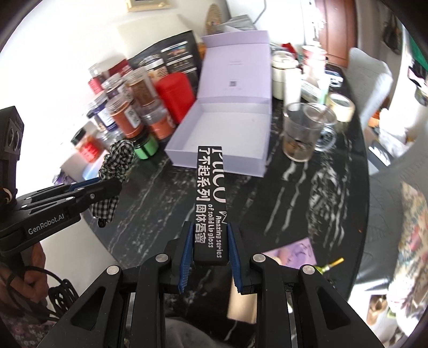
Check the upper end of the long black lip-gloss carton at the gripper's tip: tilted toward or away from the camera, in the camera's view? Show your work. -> Ends: upper column 209, row 145; lower column 211, row 265
Axis, lower to upper (right, down, forward): (-0.03, -0.78, 0.63)
Result: away
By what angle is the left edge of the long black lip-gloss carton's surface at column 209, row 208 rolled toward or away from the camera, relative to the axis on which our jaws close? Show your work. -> Normal (right, down, forward): (0.01, -0.63, -0.78)
Line between the fingertips: (1.00, 0.00, 0.02)
Result: 0°
